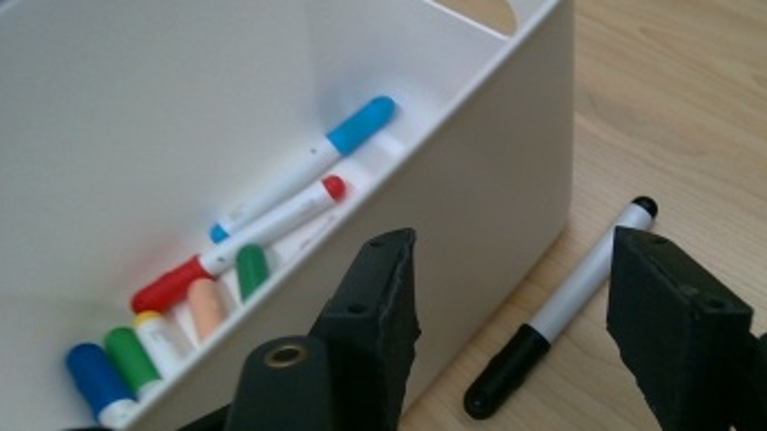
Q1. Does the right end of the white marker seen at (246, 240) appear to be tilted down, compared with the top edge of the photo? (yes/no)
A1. no

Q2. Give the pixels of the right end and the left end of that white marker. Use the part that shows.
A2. (342, 181) and (132, 309)

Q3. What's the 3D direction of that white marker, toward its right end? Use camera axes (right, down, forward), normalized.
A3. x=0.85, y=-0.53, z=-0.02

